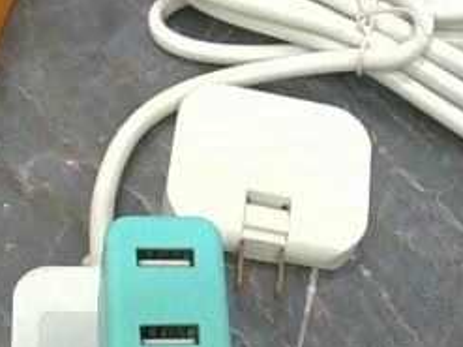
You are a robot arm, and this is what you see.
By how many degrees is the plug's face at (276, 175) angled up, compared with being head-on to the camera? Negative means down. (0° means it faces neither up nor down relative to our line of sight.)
32
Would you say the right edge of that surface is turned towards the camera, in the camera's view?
no
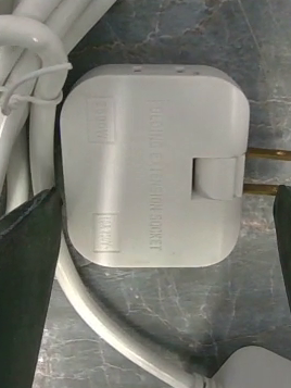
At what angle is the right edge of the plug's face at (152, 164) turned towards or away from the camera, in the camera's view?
towards the camera by 1 degree
